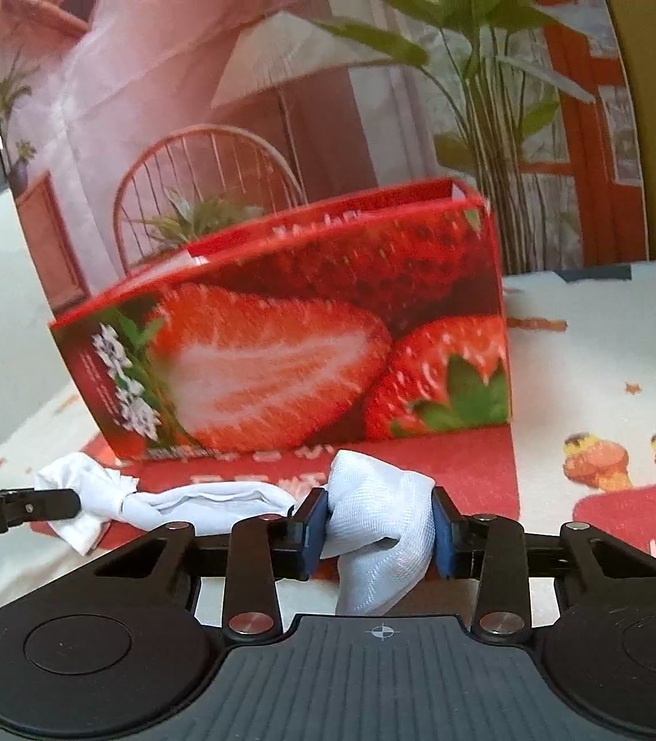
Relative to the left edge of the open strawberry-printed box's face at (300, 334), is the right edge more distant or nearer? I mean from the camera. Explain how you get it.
Normal (right, down, forward): (-0.21, 0.48, -0.85)
Result: Nearer
